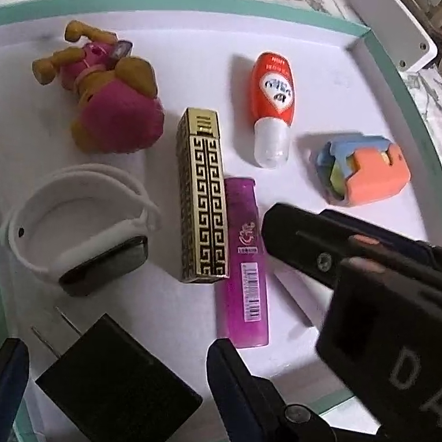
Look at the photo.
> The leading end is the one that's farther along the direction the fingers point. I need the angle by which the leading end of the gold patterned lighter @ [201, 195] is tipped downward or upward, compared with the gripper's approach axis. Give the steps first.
Ends: upper [192, 108]; lower [207, 282]
Axis, lower to upper (right, down, forward): [-0.08, -0.96, 0.28]
Fingers: [-0.30, -0.17, 0.94]
Result: 63° up.
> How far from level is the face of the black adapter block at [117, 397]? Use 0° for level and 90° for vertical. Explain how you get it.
Normal (right, down, forward): [0.33, -0.33, -0.89]
Up: [0.38, -0.28, -0.88]
Result: 4°.
